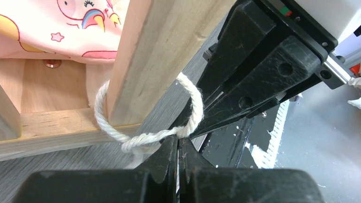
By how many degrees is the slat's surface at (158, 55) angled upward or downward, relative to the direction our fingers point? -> 23° down
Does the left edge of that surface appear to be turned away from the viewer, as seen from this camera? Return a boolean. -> false
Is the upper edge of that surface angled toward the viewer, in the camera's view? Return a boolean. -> true
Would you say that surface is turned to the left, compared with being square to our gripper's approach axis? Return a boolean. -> false
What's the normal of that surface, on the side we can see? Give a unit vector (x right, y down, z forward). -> x=0.27, y=0.90, z=-0.34
